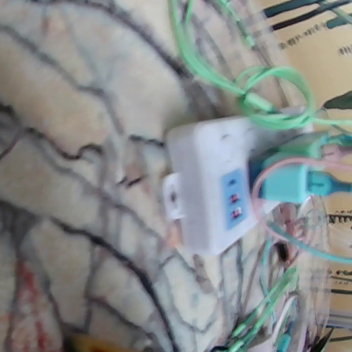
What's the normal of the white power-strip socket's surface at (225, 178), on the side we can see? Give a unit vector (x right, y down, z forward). (0.75, -0.06, -0.66)
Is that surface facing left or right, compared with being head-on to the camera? right
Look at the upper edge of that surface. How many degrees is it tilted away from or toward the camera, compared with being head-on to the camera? 5° away
